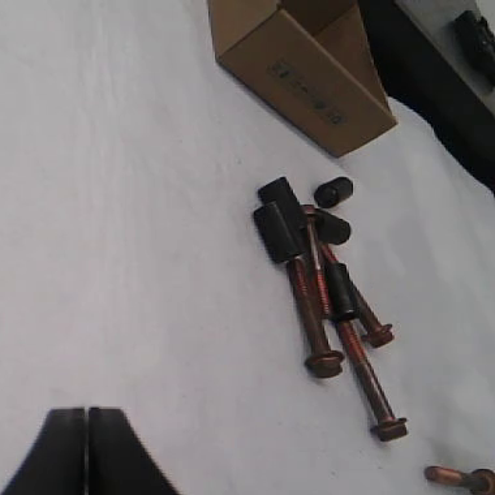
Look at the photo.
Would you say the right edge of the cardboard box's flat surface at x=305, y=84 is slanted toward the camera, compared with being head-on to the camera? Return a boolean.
false
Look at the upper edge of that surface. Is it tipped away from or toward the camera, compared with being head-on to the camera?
toward
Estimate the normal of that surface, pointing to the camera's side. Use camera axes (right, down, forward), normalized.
x=0.13, y=0.80, z=-0.58
